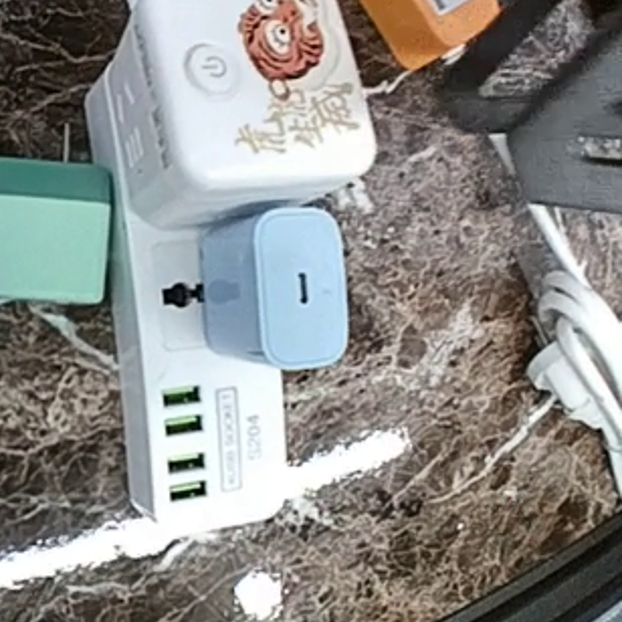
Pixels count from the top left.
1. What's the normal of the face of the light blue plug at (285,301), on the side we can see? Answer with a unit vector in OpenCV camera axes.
[0.45, 0.00, -0.89]
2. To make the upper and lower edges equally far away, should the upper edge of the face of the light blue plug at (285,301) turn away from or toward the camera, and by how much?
turn it toward the camera by 1 degree
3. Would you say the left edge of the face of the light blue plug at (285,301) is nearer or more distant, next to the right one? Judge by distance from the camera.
nearer
